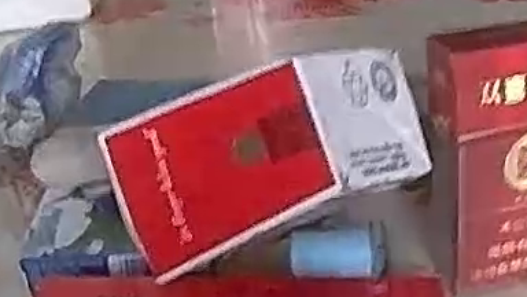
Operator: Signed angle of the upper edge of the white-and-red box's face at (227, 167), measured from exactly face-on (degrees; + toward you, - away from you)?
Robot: 6
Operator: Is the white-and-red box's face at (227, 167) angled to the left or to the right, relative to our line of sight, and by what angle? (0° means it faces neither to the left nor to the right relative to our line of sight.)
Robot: 32° left
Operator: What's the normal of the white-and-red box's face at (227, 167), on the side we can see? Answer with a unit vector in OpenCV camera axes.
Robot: [-0.49, 0.08, -0.87]
